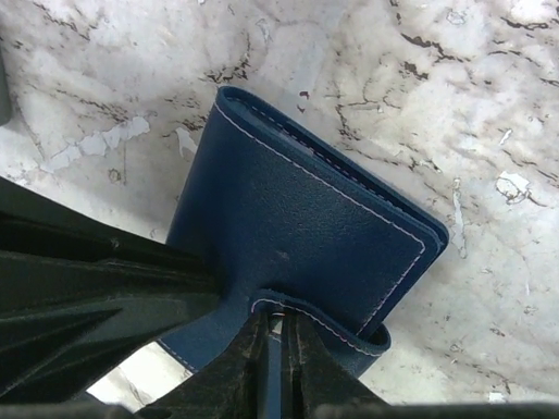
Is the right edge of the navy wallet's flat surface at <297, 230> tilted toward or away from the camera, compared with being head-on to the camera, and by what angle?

Toward by 26 degrees.

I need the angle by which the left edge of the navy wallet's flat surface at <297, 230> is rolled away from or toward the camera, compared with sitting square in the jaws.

Away by 24 degrees.

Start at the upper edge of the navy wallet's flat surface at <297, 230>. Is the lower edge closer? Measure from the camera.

No.

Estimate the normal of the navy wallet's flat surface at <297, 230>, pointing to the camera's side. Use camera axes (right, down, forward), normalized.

[-0.43, 0.34, -0.84]

